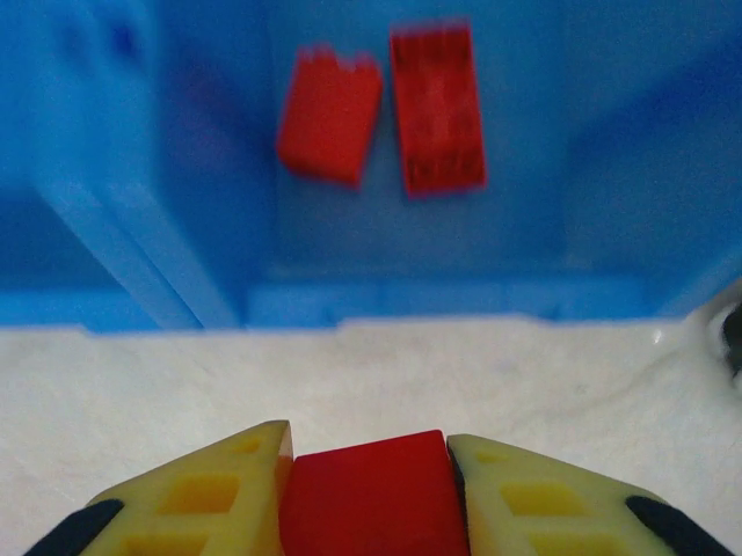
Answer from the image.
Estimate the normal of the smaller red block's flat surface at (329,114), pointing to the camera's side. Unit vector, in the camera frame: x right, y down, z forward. (0.07, -0.03, -1.00)
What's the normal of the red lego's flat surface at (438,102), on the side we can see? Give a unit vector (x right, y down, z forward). (-0.01, -0.05, -1.00)
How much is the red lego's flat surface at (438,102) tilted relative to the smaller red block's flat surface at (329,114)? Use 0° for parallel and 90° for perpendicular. 5 deg
